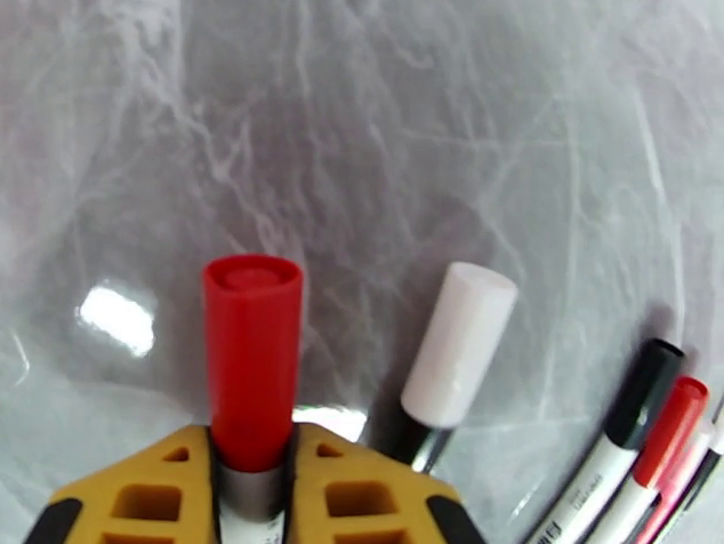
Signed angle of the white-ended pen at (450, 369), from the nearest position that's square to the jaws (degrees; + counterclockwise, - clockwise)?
-20
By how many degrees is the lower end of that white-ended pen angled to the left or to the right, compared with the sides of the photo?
23° to the left
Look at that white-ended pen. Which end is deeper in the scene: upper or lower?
the lower end
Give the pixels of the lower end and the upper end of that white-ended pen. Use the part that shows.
(404, 465) and (487, 269)
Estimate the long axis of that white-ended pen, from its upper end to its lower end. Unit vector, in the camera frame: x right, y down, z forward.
(-0.32, 0.94, 0.09)
